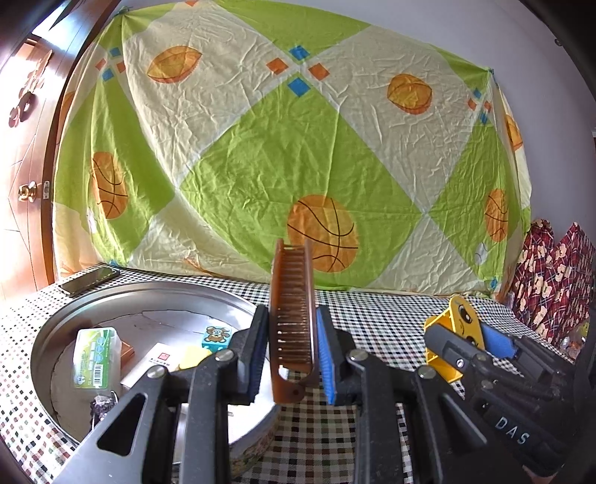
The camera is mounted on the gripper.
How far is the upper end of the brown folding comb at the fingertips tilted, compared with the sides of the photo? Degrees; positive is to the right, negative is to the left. 1
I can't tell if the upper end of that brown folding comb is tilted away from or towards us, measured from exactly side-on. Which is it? away
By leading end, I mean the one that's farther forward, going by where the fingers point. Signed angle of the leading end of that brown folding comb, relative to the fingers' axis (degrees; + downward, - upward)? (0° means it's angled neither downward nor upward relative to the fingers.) -40
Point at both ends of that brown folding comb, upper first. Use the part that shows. (294, 239) and (292, 403)
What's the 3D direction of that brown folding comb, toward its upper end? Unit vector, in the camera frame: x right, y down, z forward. x=0.00, y=-0.79, z=0.61
